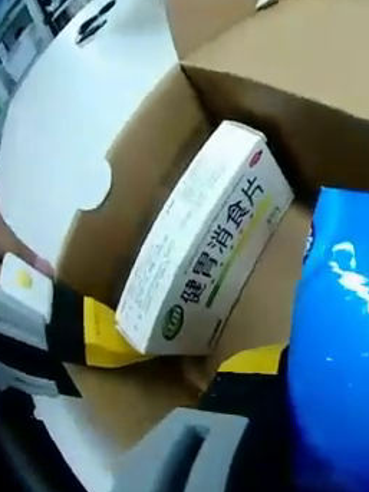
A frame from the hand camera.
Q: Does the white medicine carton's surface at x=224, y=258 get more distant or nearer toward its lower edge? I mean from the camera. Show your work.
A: Normal (right, down, forward): (0.59, 0.46, -0.66)
Result: more distant
